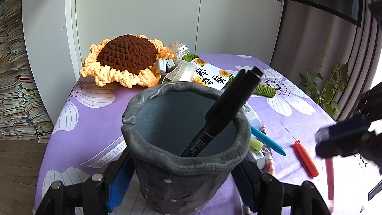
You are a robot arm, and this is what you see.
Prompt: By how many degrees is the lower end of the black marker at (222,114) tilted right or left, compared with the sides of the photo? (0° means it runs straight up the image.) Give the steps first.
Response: Ends: lower (184,160); upper (256,67)
Result: Left by 38 degrees.

